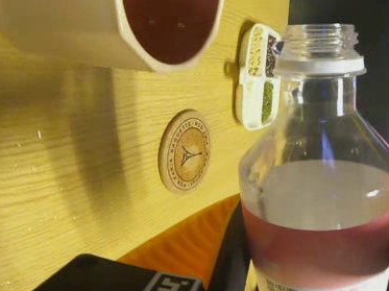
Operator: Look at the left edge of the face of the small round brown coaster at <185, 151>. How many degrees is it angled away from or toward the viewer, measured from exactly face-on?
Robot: Toward the viewer by 55 degrees.
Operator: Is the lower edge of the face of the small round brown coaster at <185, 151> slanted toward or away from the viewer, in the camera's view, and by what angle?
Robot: Away from the viewer by 8 degrees.
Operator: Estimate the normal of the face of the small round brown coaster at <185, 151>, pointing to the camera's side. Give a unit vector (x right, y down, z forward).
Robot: (0.83, 0.07, -0.55)
